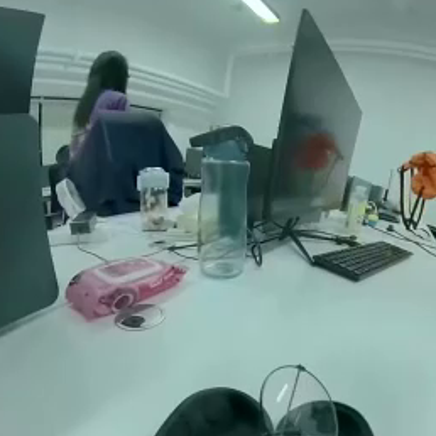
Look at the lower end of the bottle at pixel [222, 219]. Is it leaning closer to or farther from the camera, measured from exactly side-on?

Farther from the camera

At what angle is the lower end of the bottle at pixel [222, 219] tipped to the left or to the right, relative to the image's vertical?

1° to the left

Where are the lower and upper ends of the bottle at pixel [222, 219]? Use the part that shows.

[221, 276] and [224, 159]

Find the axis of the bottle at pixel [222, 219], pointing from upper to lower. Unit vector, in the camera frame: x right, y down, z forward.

[-0.02, 0.99, 0.14]

